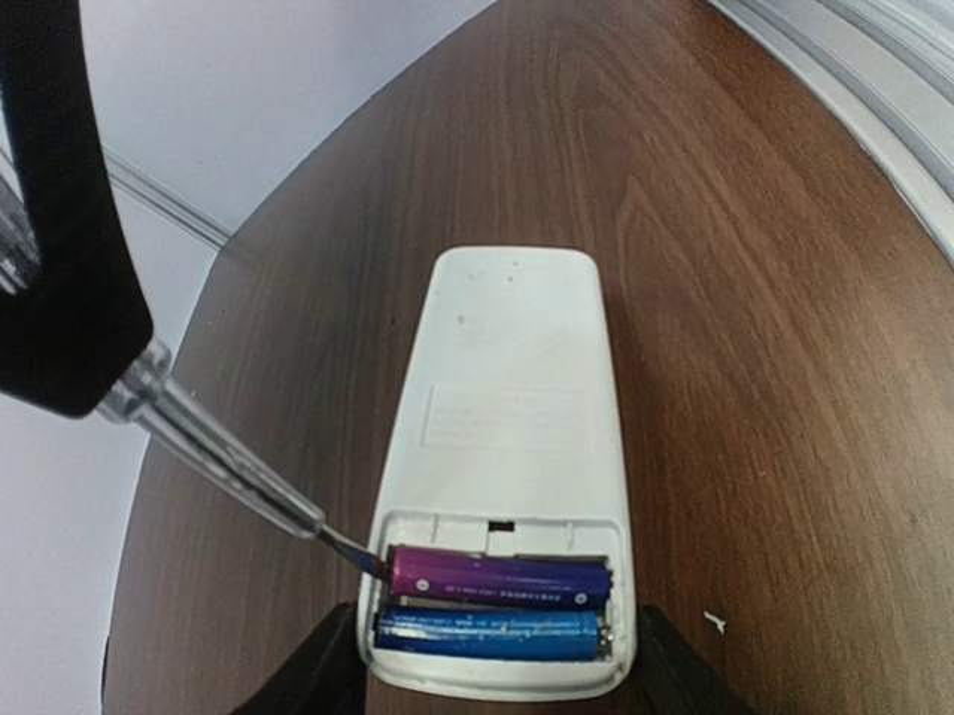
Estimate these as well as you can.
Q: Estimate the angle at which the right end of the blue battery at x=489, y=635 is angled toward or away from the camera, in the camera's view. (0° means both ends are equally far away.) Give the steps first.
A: Ends: right x=603, y=637; left x=376, y=625
Axis, left to right (right, down, forward): [1.00, 0.04, -0.07]
Result: toward by 1 degree
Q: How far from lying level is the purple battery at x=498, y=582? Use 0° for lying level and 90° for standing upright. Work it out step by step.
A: Ends: right x=609, y=587; left x=388, y=569
Axis, left to right (right, down, forward): [0.99, 0.07, -0.09]
Up: [-0.63, -0.44, -0.64]
Result: 37 degrees
